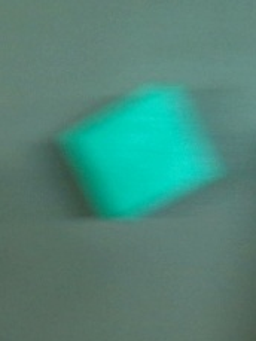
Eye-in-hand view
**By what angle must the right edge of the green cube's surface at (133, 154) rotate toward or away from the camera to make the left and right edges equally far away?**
turn it toward the camera by 5°

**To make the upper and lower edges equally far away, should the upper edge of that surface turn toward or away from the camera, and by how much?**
turn it away from the camera by 1°

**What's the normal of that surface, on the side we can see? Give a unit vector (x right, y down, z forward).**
(0.07, 0.04, -1.00)

